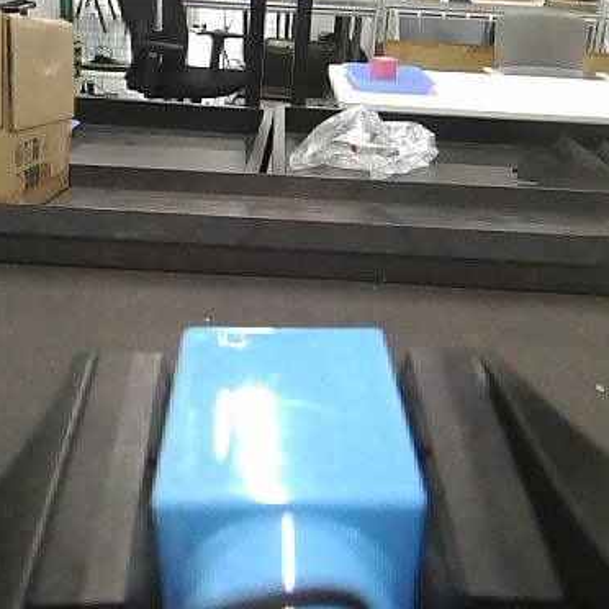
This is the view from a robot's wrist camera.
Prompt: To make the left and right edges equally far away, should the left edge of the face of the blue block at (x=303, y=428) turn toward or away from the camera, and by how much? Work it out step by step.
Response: Normal (right, down, forward): (0.03, -0.84, -0.54)
Result: turn it 3° away from the camera

